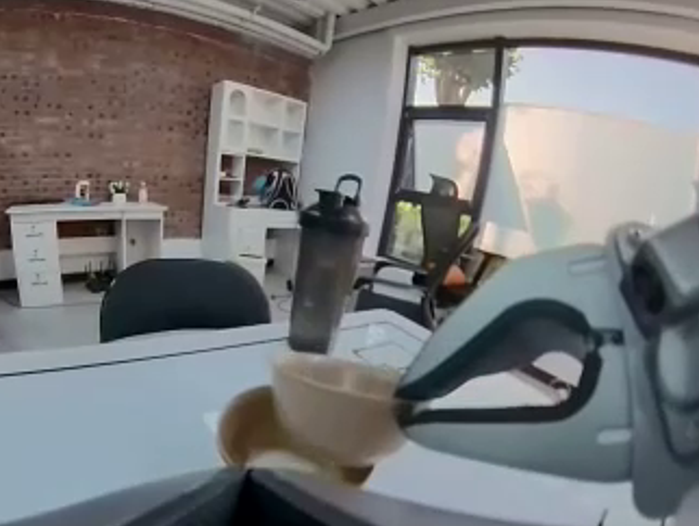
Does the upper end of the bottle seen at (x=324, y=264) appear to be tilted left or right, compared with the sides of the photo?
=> Right.
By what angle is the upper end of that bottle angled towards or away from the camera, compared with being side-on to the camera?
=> 13° towards the camera.
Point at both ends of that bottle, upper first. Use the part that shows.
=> (x=340, y=172) and (x=306, y=353)
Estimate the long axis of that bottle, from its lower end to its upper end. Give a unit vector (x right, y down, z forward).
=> x=0.20, y=-0.96, z=-0.19
